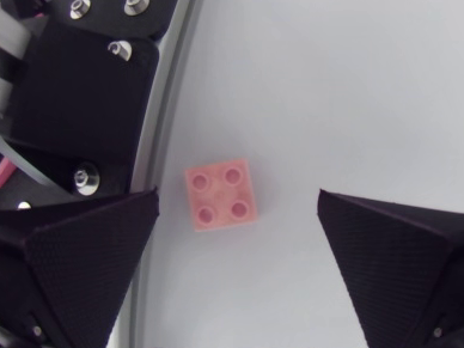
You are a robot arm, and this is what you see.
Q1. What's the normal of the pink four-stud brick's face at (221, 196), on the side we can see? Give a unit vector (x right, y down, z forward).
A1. (-0.09, -0.11, -0.99)

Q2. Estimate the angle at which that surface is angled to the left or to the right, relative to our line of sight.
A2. left by 8°

